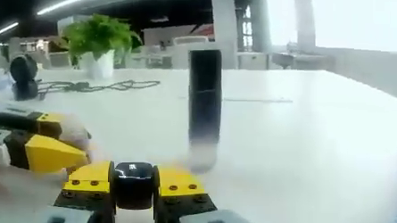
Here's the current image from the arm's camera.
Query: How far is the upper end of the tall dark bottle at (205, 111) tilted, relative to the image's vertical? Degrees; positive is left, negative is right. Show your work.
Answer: Ends: upper (205, 49); lower (201, 172)
Result: -2
